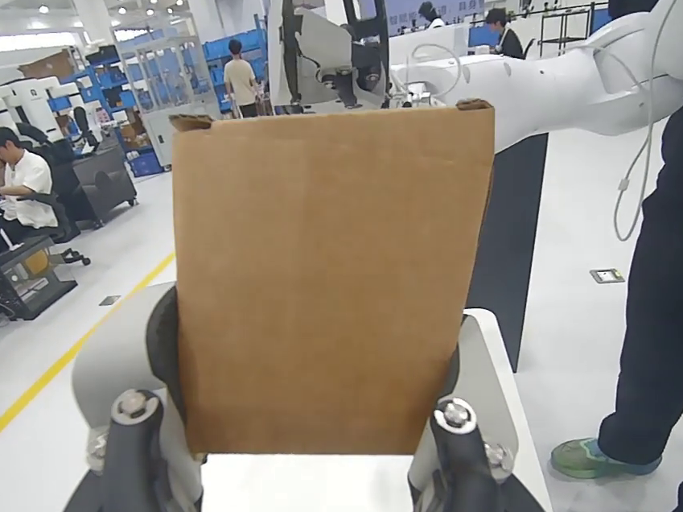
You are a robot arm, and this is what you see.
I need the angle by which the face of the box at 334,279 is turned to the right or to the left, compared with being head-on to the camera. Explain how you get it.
Normal (right, down, forward): (0.11, 0.01, -0.99)
Result: Right by 5 degrees
